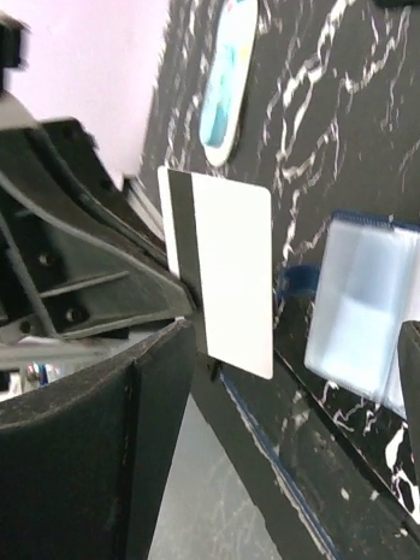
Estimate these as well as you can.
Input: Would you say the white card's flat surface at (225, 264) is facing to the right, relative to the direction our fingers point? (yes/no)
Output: No.
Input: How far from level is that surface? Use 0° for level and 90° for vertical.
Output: 31 deg.
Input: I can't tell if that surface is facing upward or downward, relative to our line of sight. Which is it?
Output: Down.
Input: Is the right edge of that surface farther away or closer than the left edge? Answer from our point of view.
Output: Closer.
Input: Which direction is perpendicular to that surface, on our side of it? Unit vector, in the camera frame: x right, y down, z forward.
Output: [-0.65, 0.38, -0.66]
